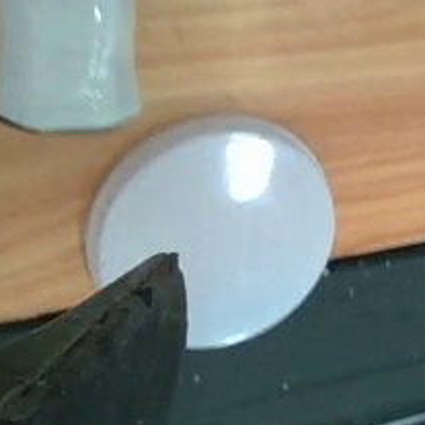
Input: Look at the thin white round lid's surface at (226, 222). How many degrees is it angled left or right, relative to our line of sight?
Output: Right by 17 degrees.
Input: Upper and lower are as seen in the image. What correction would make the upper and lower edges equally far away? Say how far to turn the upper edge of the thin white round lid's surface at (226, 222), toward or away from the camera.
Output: Turn it away from the camera by 26 degrees.
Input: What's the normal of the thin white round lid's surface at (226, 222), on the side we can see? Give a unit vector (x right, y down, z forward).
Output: [0.25, 0.41, -0.88]
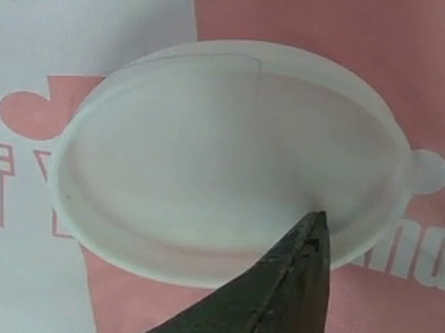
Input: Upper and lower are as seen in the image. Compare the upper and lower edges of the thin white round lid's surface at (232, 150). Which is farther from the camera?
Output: The lower edge.
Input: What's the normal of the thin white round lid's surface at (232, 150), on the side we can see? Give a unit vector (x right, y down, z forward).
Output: [-0.20, 0.61, -0.77]
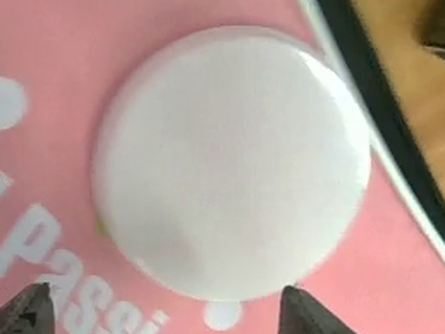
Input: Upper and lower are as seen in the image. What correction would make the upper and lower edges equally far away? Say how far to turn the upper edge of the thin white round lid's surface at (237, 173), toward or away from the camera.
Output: Turn it away from the camera by 18 degrees.
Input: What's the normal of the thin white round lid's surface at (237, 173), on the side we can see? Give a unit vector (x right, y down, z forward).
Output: [0.38, 0.28, -0.88]
